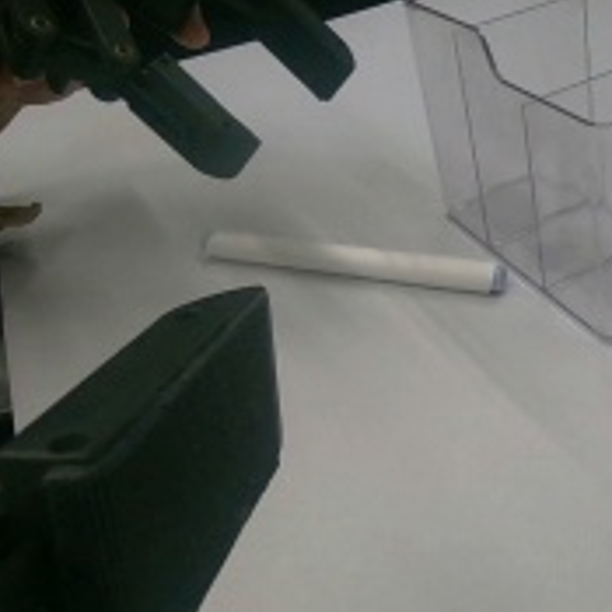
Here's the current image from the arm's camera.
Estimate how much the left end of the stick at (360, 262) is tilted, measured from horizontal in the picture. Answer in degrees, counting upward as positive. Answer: 7
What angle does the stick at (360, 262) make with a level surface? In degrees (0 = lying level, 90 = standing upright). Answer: 1°
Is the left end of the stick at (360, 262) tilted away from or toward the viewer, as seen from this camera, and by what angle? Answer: Away from the viewer by 31°
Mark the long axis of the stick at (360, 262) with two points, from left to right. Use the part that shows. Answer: (204, 243) and (506, 279)
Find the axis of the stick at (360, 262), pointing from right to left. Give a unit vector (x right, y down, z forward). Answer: [-0.82, -0.13, 0.55]
